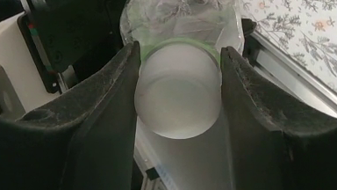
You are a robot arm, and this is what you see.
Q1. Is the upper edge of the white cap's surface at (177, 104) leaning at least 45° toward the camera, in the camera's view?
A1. No.

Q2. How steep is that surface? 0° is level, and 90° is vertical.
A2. 56°.

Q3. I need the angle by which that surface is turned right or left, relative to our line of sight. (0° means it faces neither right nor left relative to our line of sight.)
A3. Left by 2°.

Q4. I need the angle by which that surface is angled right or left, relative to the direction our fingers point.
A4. Left by 1°.

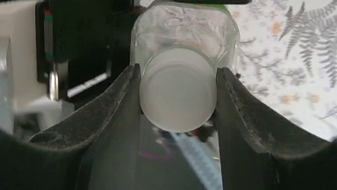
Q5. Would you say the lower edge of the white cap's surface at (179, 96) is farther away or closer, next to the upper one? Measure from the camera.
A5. Farther away.

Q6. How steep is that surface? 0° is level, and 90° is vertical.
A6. 57°.

